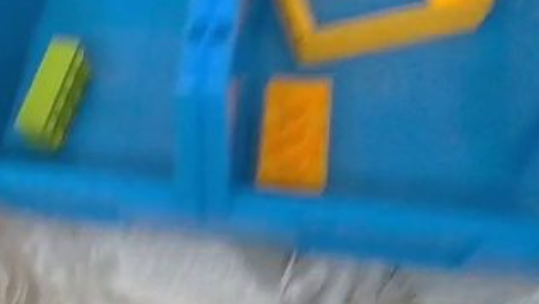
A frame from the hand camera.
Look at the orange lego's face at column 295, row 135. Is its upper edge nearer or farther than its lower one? farther
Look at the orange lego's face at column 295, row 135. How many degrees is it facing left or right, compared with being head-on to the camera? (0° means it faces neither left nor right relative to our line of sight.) 3° right
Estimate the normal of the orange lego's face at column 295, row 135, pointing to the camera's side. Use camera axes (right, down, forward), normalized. [0.02, -0.47, -0.88]
